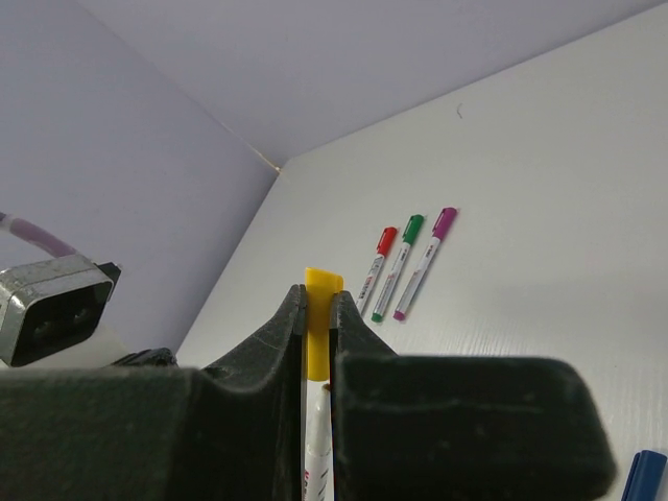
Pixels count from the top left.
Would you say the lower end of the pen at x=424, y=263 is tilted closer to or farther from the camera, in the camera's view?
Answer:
closer to the camera
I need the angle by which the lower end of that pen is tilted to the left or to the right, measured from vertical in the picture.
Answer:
to the left by 26 deg
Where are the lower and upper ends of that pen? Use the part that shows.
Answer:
x=397, y=319 and x=451, y=207
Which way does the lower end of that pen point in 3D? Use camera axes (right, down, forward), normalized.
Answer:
(-0.48, 0.85, -0.24)
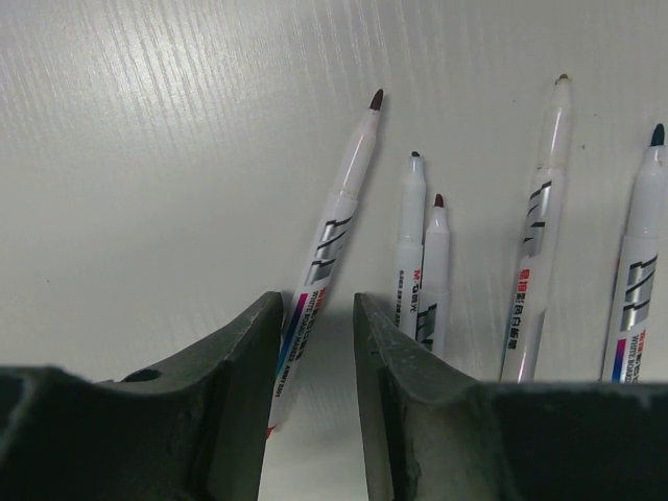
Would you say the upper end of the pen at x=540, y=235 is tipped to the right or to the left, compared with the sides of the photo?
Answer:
to the right
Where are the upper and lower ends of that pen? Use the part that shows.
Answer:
x=567, y=74 and x=514, y=384
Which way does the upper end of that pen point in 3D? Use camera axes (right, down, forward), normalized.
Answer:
(0.08, -0.98, -0.17)
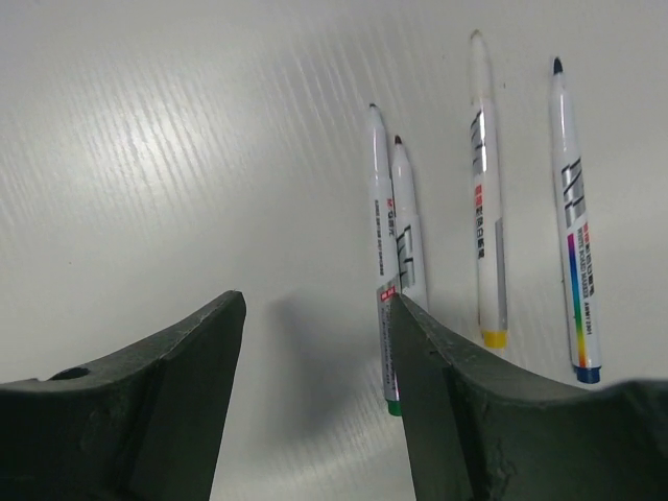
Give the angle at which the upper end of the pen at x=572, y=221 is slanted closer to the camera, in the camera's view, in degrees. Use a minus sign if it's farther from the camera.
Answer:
2
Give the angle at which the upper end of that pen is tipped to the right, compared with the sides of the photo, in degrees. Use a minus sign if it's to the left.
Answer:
-6
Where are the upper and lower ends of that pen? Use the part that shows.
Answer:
x=555, y=58 and x=588, y=383
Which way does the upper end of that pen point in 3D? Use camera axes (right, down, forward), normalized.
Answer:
(-0.12, -0.99, -0.03)
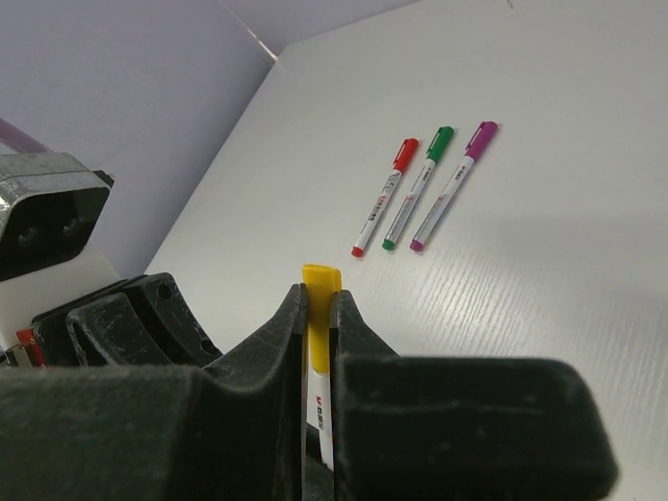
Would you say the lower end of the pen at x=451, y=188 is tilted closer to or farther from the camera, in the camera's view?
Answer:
closer to the camera
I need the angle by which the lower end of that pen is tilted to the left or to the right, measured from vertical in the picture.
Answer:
to the left by 32 deg
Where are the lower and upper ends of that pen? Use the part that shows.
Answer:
x=412, y=249 and x=492, y=122
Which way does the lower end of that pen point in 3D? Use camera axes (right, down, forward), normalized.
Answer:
(-0.55, 0.83, -0.09)
